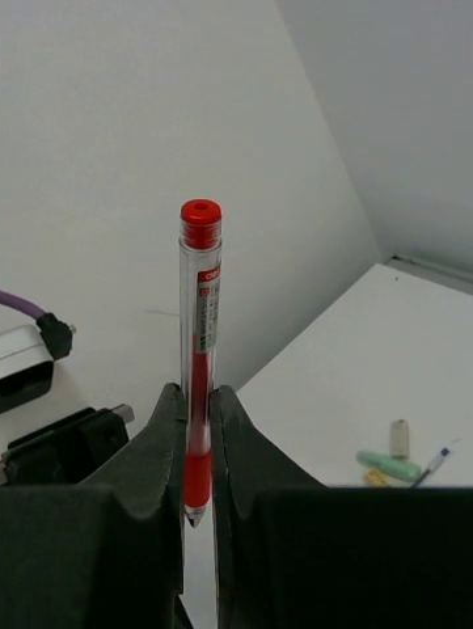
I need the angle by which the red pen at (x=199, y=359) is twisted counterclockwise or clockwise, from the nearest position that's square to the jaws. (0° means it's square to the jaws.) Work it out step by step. Ends: upper (x=201, y=199); lower (x=196, y=526)
Axis, lower to upper (right, down, forward): [0.05, -0.80, -0.60]
Fingers: [-0.04, -0.75, 0.66]
Result: Clockwise by 1°
